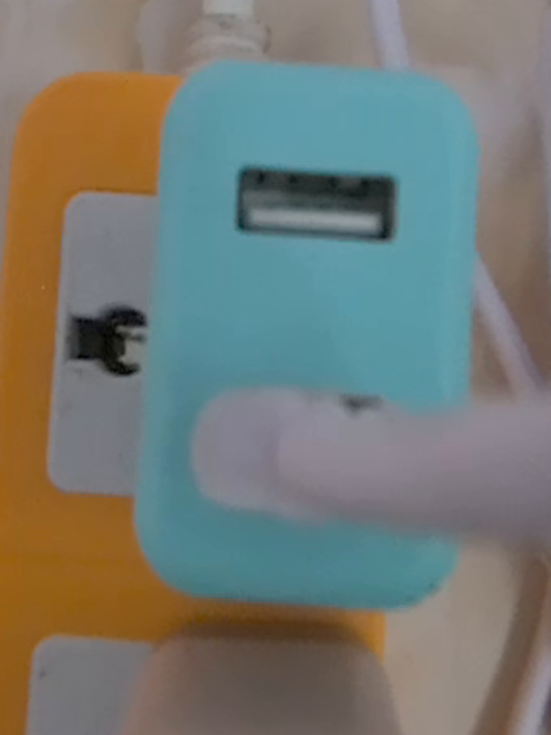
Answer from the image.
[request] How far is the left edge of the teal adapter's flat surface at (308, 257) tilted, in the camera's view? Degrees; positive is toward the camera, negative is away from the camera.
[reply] 0
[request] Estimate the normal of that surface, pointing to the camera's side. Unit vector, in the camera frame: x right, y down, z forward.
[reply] x=-0.03, y=-0.01, z=-1.00
